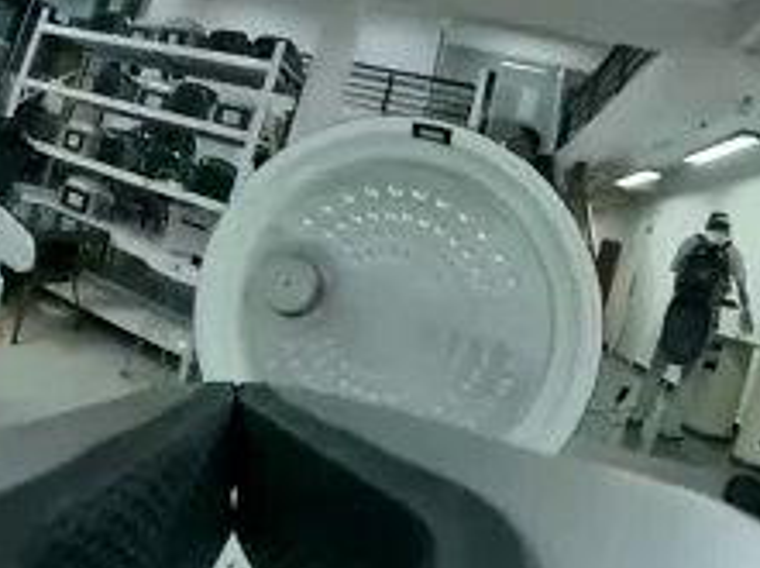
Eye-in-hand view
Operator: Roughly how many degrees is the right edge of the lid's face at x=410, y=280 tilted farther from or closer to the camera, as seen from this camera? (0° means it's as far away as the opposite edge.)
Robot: 8° closer
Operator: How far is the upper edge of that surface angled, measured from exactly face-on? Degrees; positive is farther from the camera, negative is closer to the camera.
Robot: -1
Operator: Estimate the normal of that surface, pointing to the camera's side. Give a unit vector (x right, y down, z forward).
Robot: [-0.19, 0.01, -0.98]
